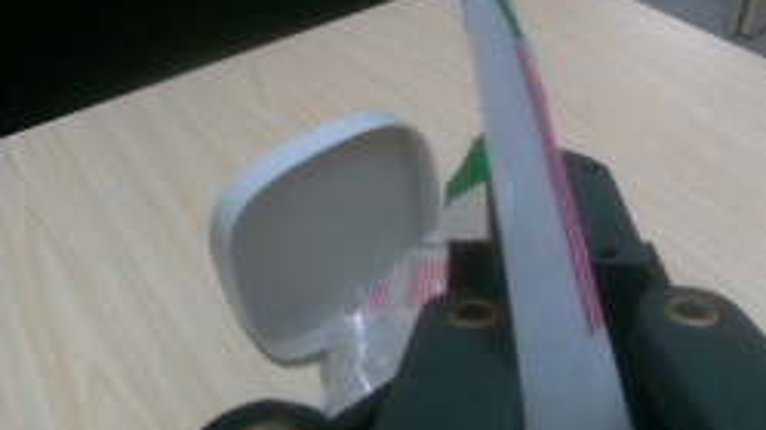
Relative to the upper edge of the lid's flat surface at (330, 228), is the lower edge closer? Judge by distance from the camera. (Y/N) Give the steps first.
Normal (right, down, forward): (0.61, 0.53, -0.59)
Result: N
